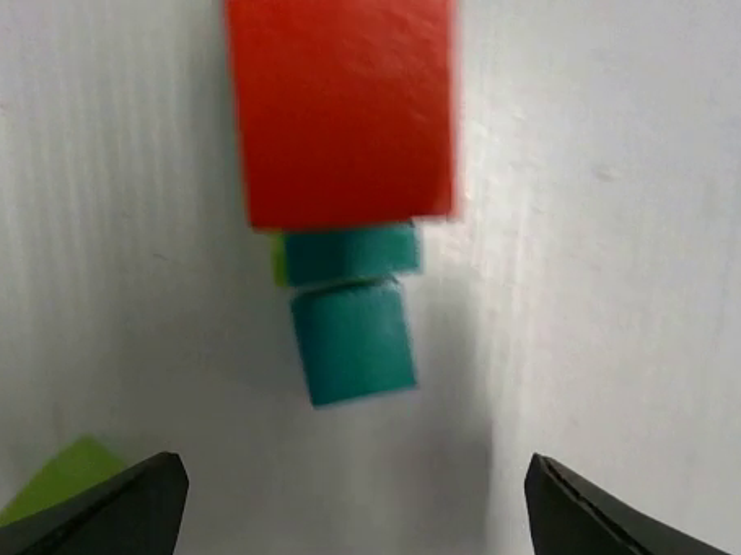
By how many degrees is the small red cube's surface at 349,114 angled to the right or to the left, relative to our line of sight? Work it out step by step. Normal (right, down, forward): (0.07, 0.12, -0.99)
Result: right by 2 degrees
